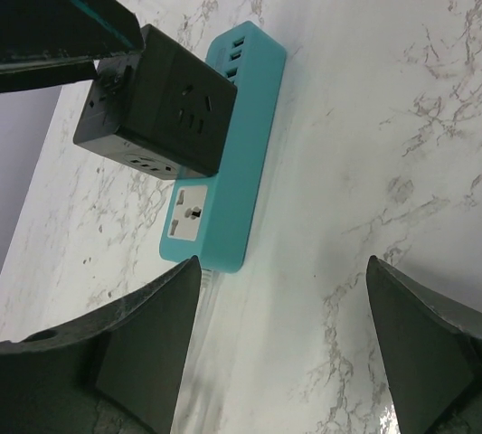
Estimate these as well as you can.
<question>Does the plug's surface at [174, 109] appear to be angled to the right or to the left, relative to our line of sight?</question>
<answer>right</answer>
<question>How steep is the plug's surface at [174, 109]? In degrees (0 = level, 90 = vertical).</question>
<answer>90°</answer>
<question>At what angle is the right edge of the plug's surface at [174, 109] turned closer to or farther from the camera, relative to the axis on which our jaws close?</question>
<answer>49° farther</answer>
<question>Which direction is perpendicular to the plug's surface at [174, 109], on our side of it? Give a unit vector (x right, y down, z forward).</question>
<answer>x=0.66, y=0.03, z=-0.75</answer>
